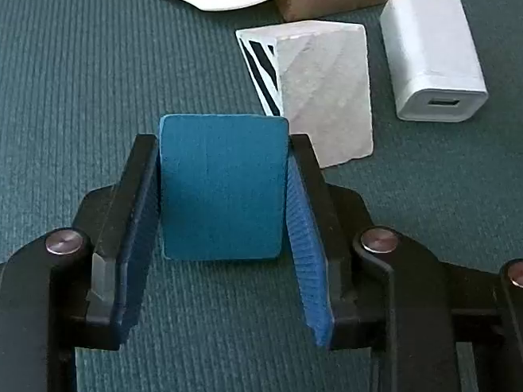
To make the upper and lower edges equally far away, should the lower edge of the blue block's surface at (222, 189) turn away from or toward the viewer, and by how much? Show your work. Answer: Normal (right, down, forward): x=0.13, y=0.39, z=-0.91
Result: Turn it 22 deg toward the viewer.
